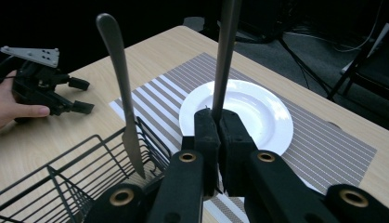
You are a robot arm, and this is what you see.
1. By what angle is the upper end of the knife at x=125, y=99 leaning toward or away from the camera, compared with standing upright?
11 degrees away
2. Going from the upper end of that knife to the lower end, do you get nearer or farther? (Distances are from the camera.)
Farther
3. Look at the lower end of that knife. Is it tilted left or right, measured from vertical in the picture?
Right
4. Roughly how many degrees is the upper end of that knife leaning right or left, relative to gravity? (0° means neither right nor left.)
11 degrees right
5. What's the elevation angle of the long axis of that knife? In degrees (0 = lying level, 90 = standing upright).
75 degrees
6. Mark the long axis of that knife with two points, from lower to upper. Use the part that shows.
x=137, y=179 and x=113, y=13
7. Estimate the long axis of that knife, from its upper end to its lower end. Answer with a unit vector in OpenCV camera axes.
(-0.06, 0.82, 0.56)
